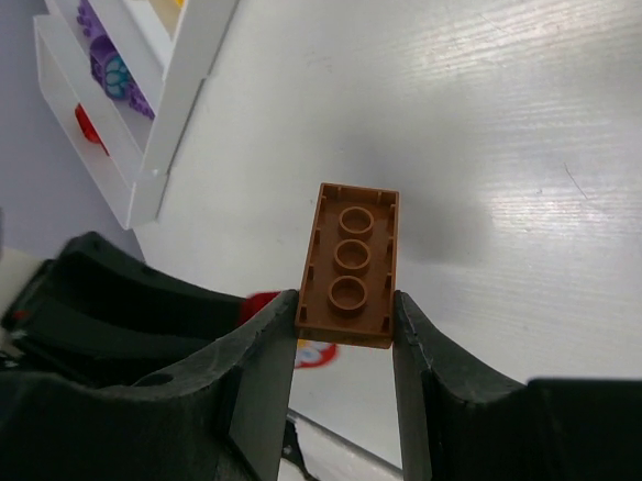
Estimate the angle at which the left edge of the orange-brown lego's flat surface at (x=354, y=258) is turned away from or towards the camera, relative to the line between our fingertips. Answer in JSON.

{"direction": "towards", "degrees": 4}

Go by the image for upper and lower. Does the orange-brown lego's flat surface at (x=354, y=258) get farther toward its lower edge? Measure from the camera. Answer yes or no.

no

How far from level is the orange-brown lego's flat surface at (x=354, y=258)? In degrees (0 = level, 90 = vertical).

73°

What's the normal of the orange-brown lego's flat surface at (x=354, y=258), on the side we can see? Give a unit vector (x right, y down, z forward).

[-0.02, -0.57, -0.82]

